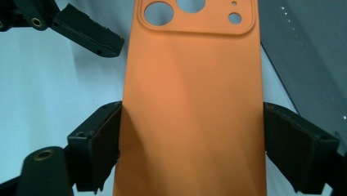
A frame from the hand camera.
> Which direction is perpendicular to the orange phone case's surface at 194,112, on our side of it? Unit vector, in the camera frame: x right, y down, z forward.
(-0.02, -0.17, -0.99)
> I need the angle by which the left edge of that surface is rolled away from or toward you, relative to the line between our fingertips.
Away by 1°.
